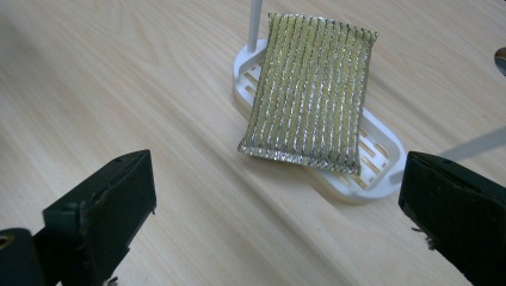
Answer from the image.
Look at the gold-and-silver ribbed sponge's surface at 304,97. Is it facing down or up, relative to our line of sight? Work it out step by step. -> Normal (right, down, forward): (0.00, -0.30, -0.95)
Result: Up
